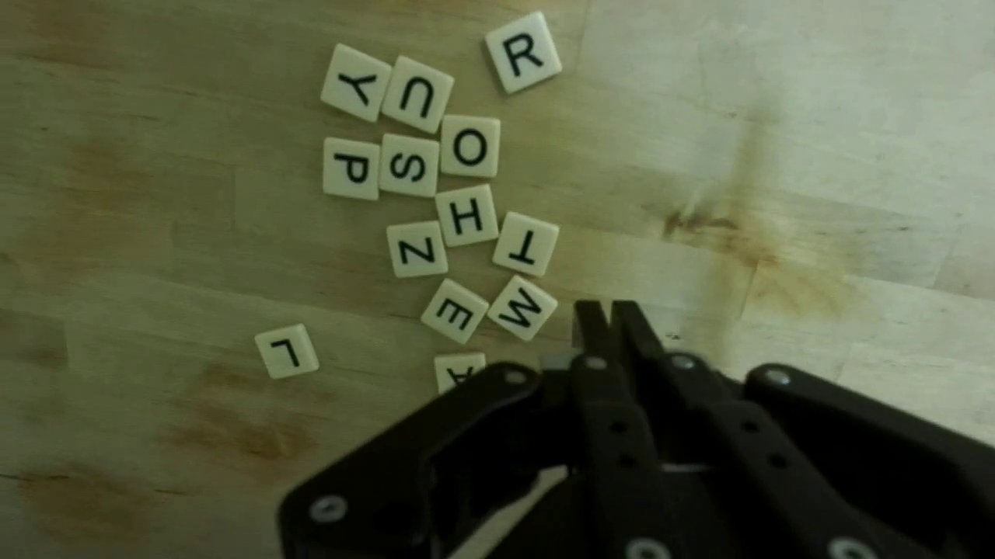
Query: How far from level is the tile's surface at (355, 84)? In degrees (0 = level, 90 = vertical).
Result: 0°
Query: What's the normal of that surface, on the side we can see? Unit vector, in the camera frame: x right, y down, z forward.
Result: x=-0.05, y=0.31, z=-0.95
